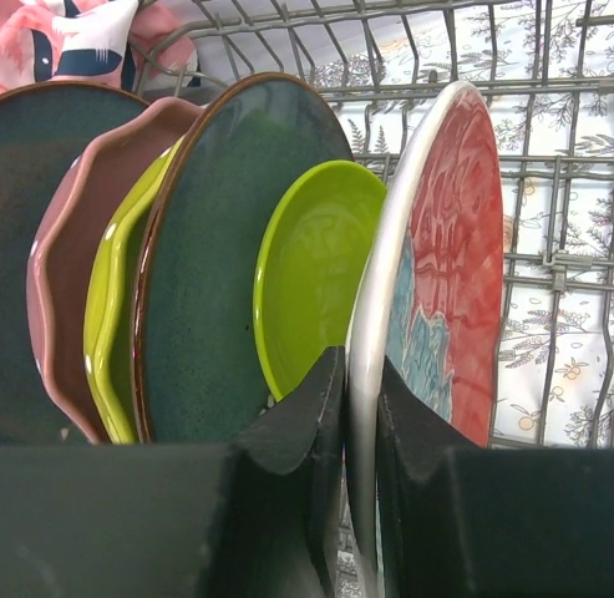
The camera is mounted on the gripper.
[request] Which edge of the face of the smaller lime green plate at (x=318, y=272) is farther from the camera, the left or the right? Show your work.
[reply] Normal (right, down, forward): x=0.76, y=0.05, z=-0.64
Result: right
